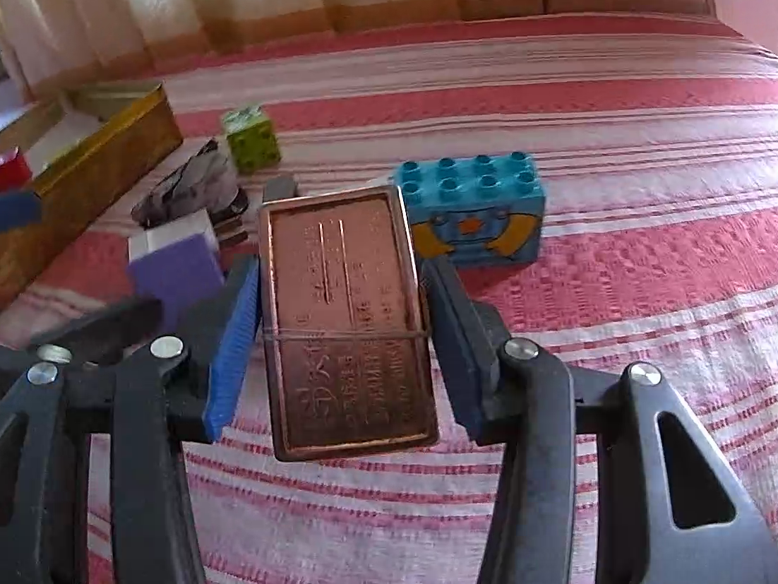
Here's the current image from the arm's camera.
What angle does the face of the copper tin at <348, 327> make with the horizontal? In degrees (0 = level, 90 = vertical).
23 degrees

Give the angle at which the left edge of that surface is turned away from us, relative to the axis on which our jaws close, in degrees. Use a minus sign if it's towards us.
8

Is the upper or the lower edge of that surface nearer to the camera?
lower

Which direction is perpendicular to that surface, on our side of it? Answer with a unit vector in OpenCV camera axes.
[-0.04, -0.28, -0.96]

